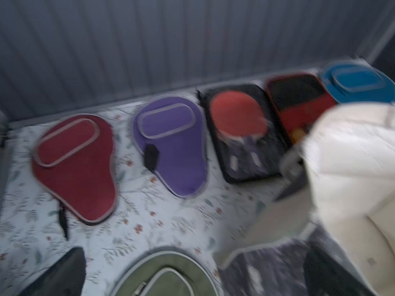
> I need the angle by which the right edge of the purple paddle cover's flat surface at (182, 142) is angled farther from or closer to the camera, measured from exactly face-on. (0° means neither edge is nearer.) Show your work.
Normal (right, down, forward): x=0.06, y=-0.47, z=-0.88
Result: 0 degrees.
